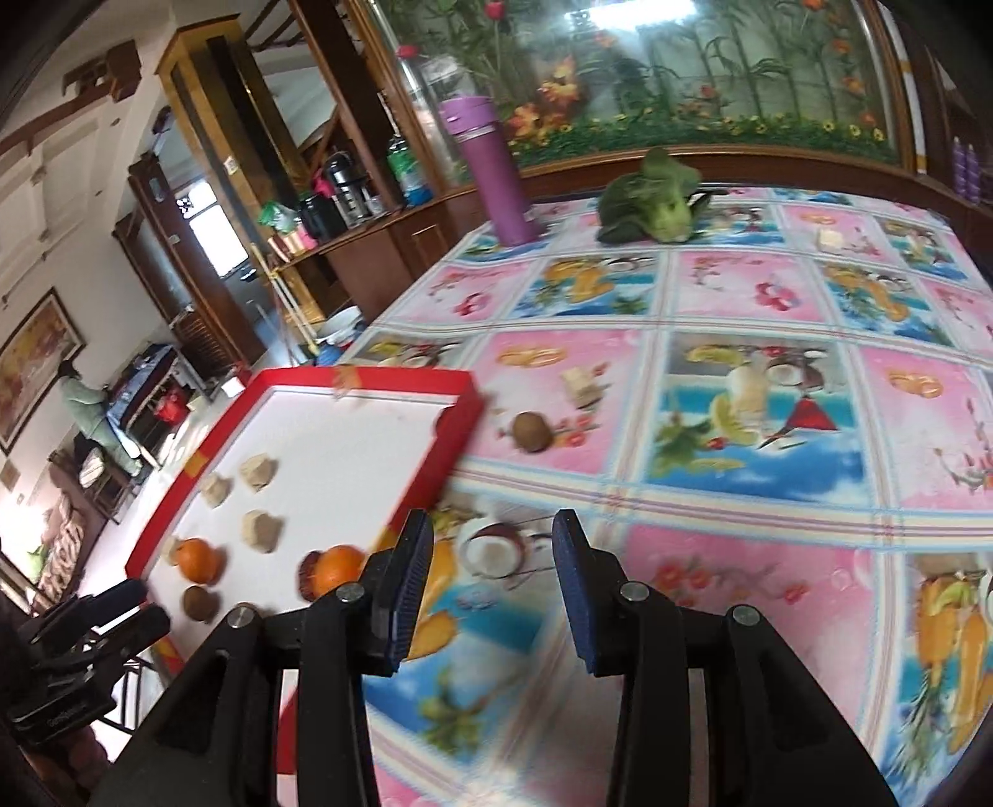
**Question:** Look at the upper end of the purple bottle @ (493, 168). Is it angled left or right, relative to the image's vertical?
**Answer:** Left

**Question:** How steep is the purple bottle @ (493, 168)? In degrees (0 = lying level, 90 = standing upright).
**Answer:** 89 deg

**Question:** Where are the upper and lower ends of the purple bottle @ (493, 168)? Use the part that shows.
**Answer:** (461, 94) and (523, 244)

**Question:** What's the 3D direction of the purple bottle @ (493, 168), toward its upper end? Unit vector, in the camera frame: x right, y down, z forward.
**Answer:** [-0.34, -0.70, -0.62]

